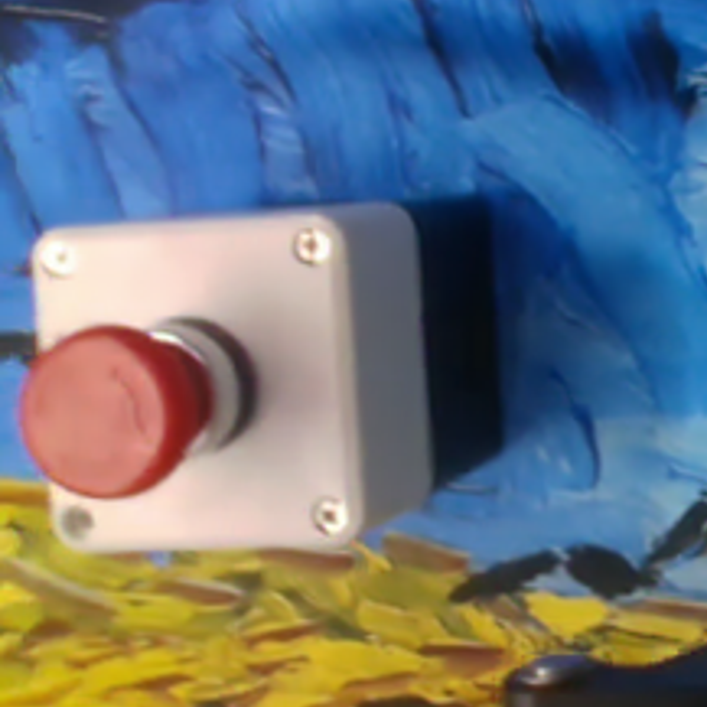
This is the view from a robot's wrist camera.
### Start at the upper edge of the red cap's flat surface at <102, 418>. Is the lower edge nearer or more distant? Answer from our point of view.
more distant

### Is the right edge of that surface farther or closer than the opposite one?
closer

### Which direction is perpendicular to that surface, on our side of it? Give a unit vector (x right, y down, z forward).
x=-0.49, y=0.15, z=-0.86

